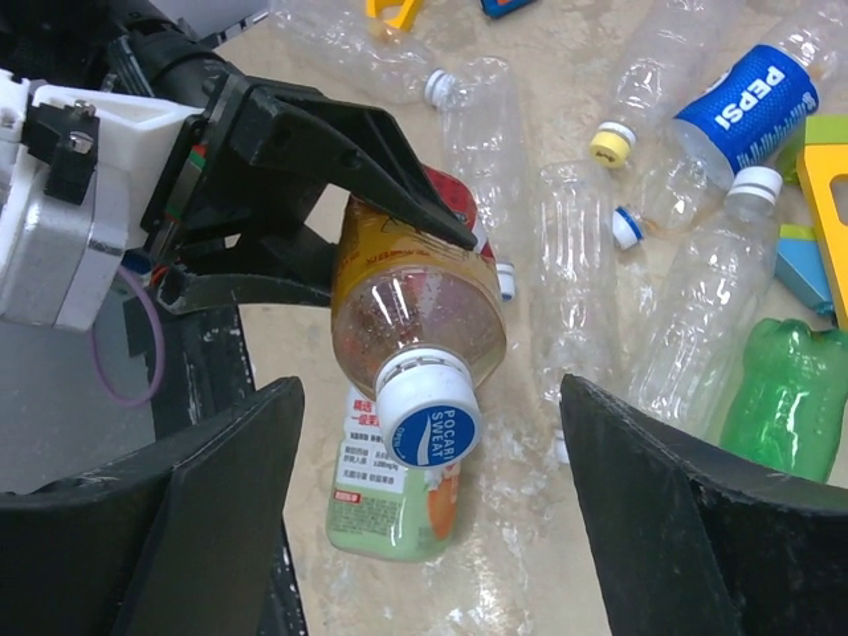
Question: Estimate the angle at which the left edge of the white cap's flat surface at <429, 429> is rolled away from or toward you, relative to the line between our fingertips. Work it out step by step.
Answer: Normal (right, down, forward): [0.19, 0.44, -0.88]
Line between the fingertips: [1.00, 0.00, -0.02]
Result: Toward by 12°.

